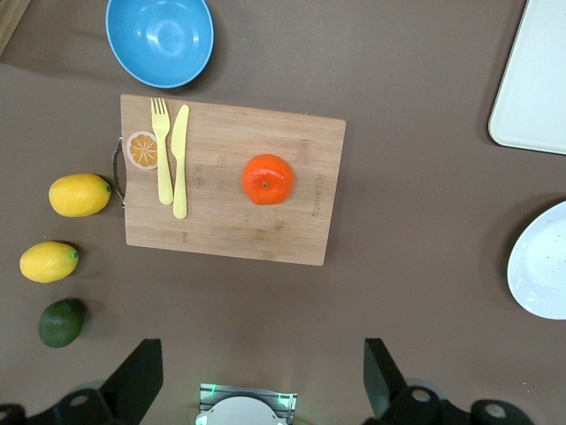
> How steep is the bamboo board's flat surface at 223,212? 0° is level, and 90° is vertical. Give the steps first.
Normal (right, down, forward): (-0.02, 0.31, -0.95)
Up: (-0.01, 0.30, -0.95)
Result: 1°.
